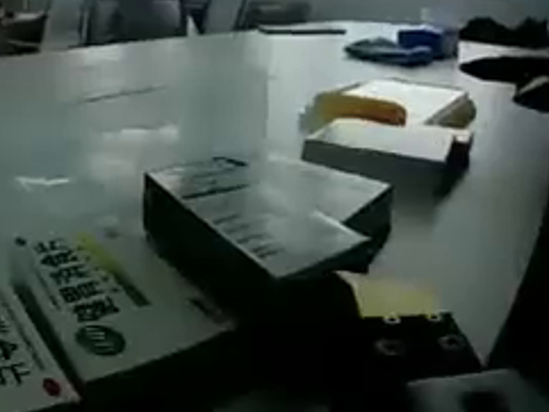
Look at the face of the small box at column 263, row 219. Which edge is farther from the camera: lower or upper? The upper edge.
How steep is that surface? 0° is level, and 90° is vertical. 2°.
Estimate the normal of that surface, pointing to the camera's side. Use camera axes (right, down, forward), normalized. [0.07, -0.91, -0.41]
